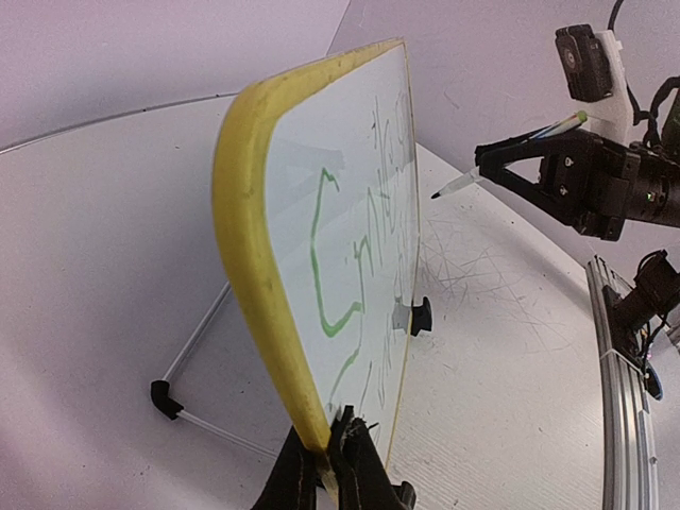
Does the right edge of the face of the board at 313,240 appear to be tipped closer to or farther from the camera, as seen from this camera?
farther
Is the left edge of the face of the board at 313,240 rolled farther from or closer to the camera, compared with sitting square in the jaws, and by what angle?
closer by 73 degrees
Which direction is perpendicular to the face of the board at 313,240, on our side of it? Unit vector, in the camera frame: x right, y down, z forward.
(0.96, 0.02, -0.28)
